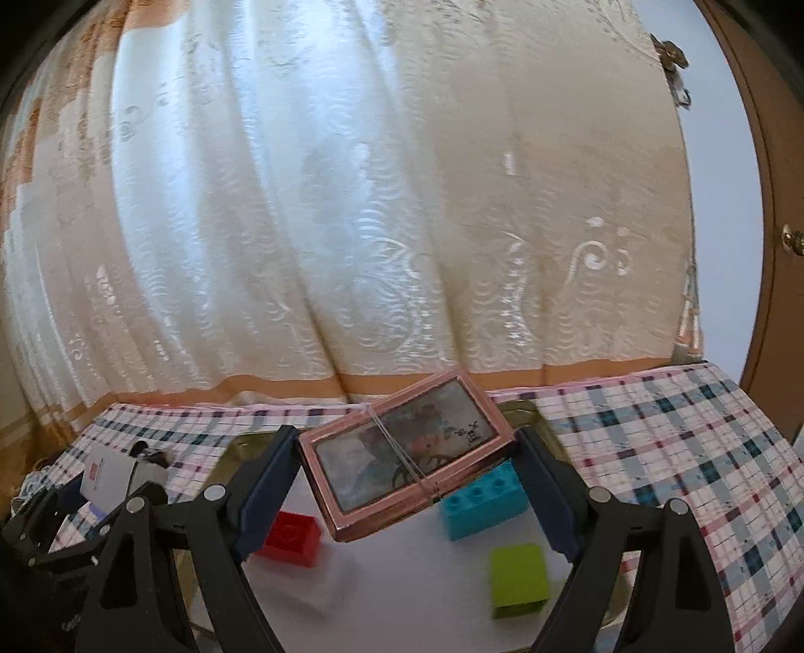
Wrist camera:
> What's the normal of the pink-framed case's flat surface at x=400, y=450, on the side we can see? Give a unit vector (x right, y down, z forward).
(-0.02, -0.66, -0.75)
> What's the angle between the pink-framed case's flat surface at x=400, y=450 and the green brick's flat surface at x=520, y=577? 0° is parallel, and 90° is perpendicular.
29 degrees
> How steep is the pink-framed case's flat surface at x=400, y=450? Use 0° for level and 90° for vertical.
29 degrees
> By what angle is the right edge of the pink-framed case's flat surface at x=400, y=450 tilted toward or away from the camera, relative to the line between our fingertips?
Toward by 1 degree
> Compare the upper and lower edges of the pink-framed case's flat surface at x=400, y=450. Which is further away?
Upper
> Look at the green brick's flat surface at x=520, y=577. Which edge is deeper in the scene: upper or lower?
Upper
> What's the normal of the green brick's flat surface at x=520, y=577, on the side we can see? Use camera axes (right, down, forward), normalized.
(-0.18, -0.92, -0.36)
